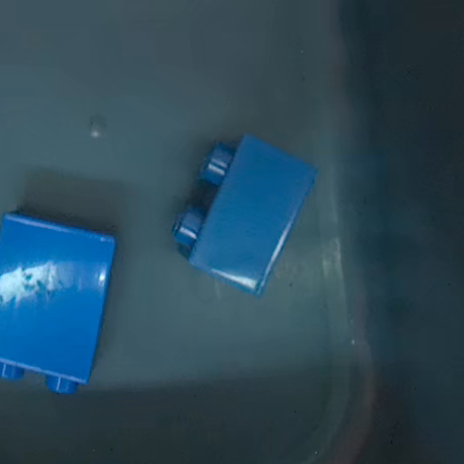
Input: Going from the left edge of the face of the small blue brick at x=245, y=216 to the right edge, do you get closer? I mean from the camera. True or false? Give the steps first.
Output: Normal (right, down, forward): [0.13, 0.04, -0.99]
Result: false
